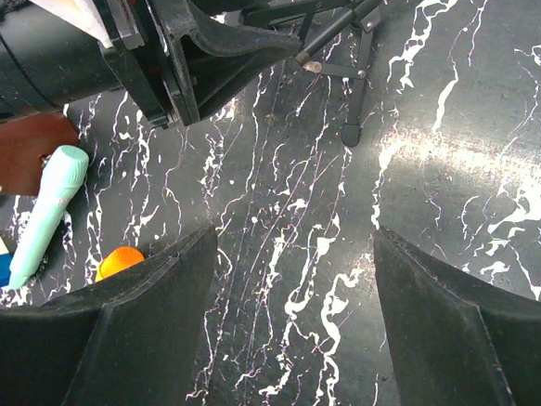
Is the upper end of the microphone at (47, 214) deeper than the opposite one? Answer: No.
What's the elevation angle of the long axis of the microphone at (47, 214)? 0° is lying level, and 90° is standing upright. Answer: 4 degrees.
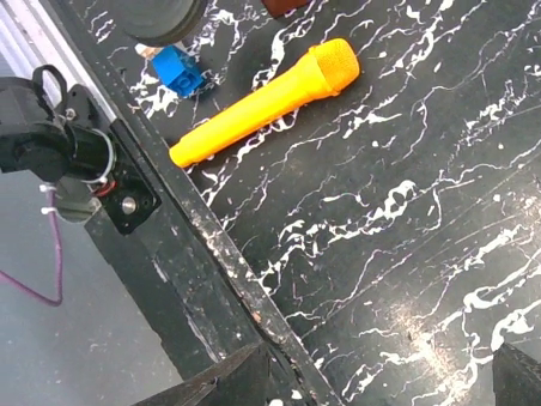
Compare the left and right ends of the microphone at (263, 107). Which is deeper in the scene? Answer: Left.
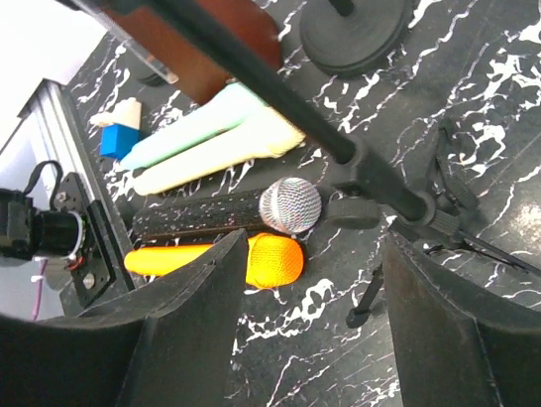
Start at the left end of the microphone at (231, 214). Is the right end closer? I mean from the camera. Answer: Yes.
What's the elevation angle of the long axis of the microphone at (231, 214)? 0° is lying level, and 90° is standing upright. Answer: 4 degrees.
